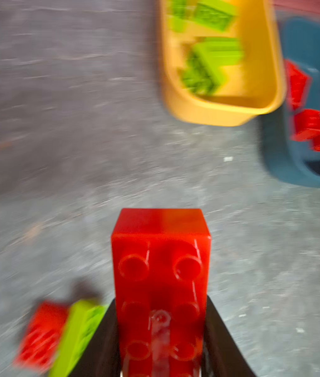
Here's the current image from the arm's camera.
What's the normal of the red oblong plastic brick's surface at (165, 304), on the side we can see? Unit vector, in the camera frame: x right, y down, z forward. (0.02, 0.26, -0.96)
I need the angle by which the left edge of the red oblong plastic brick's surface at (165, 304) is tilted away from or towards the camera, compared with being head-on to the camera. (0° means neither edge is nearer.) Towards the camera by 3°.
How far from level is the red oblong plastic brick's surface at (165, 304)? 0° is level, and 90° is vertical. 30°.
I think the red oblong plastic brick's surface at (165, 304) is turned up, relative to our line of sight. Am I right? No.
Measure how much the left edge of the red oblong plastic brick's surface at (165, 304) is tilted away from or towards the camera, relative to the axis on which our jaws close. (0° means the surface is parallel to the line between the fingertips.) 0°.
